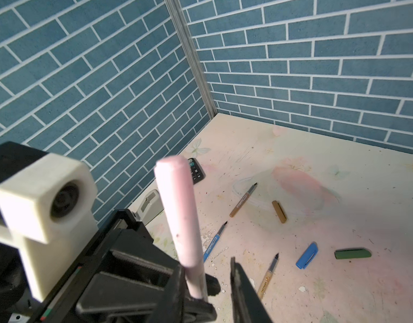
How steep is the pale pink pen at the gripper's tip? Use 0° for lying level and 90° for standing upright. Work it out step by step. Ends: upper x=168, y=156; lower x=201, y=302
Axis, lower to upper (right, down, forward): [-0.09, -0.85, -0.51]
Up: [-0.34, -0.66, -0.67]
Result: 70 degrees.
